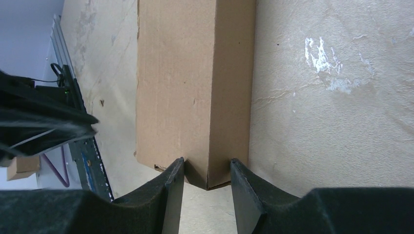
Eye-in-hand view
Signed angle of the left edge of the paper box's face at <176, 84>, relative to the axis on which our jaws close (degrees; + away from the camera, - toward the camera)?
43

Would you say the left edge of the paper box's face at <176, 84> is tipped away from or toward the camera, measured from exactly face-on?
Away

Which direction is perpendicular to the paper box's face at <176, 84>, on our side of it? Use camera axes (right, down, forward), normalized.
[-0.70, 0.00, -0.72]

